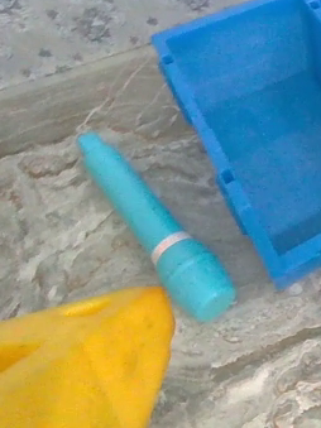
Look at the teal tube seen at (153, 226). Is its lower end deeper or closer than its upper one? Closer
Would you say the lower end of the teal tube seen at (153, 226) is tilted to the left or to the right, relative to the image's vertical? Right
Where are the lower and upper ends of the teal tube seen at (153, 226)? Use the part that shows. (221, 313) and (82, 134)
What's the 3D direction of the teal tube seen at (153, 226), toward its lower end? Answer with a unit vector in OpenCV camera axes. (0.47, 0.63, -0.63)
